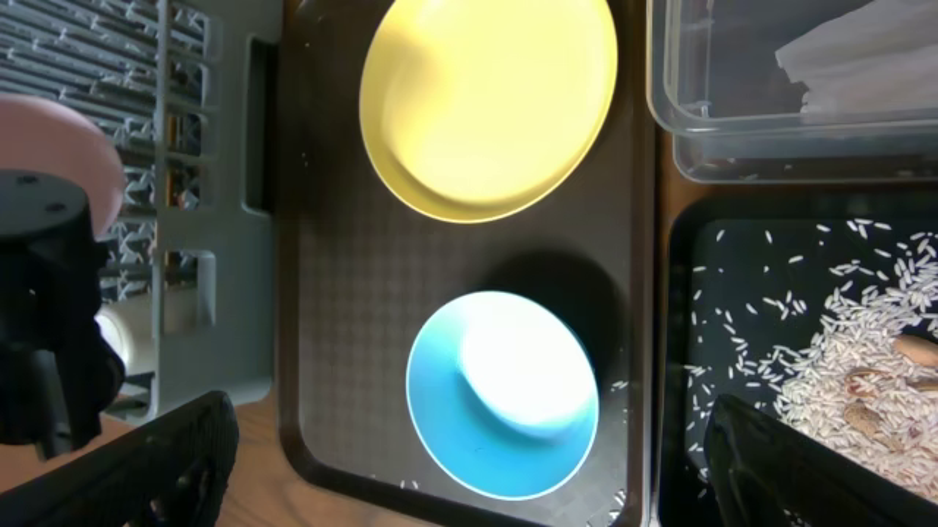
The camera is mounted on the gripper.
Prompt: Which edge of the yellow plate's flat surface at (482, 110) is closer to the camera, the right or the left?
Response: the right edge

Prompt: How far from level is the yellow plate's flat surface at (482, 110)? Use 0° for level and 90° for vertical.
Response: 1 deg

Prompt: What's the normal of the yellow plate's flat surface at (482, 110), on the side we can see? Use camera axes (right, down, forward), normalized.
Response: [-0.44, 0.00, -0.90]

